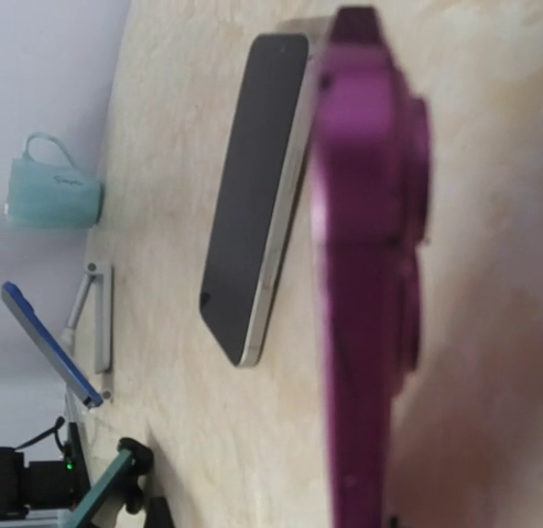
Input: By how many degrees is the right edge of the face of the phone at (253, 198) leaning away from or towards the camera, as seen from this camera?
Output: 67° towards.
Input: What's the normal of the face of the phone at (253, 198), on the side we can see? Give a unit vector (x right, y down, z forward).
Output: x=-0.90, y=-0.07, z=-0.42
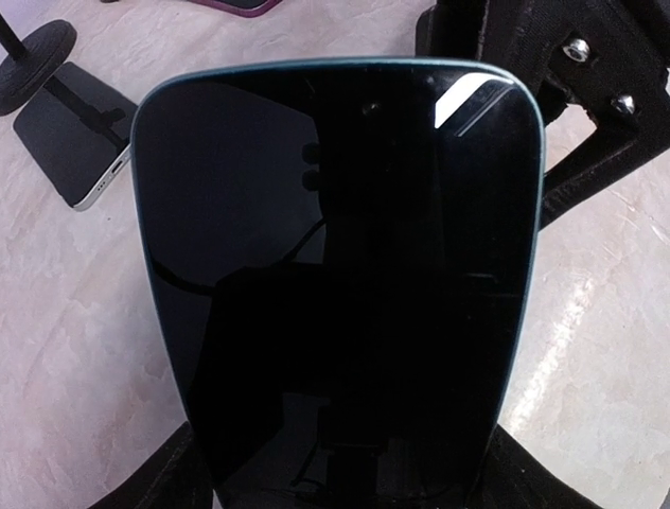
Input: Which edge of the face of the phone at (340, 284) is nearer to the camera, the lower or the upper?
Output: Upper.
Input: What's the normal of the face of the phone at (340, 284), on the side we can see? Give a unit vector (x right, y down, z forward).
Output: x=-0.10, y=0.30, z=-0.95
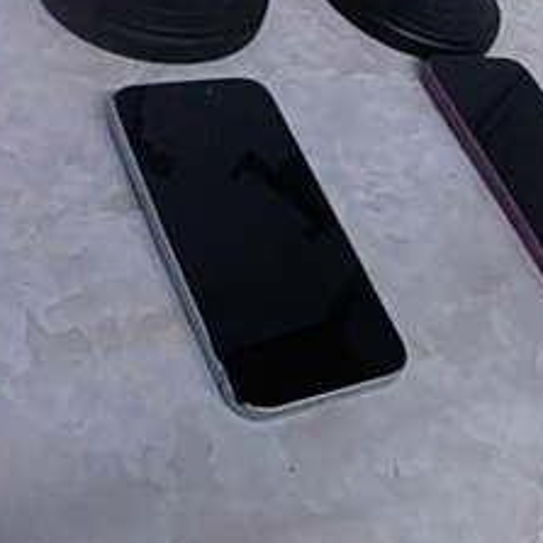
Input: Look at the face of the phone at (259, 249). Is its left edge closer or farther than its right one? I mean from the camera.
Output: Closer.
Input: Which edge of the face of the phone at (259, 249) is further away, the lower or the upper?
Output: Upper.
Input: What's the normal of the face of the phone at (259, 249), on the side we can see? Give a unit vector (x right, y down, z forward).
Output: x=0.32, y=-0.57, z=-0.76
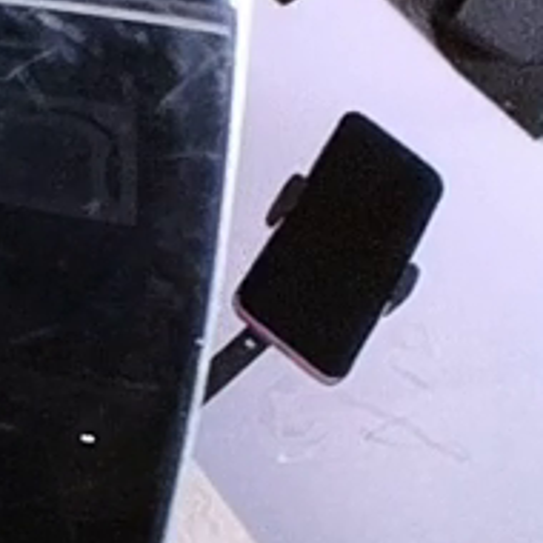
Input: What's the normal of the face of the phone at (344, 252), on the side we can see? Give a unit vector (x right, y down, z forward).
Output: x=0.30, y=-0.35, z=-0.89
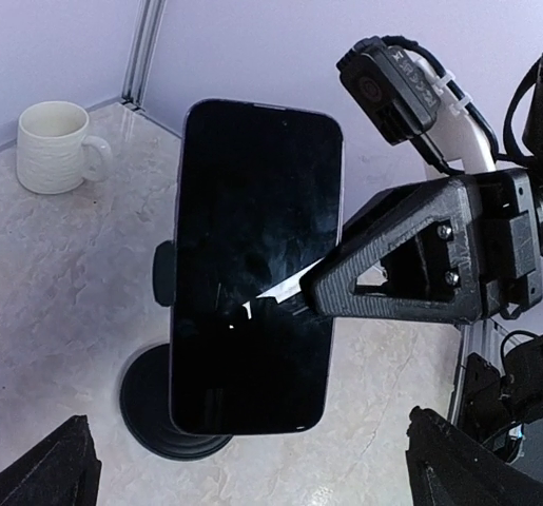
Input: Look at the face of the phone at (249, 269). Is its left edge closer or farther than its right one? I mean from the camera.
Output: Closer.
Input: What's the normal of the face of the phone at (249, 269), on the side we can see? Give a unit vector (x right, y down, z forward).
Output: x=0.22, y=0.02, z=-0.98
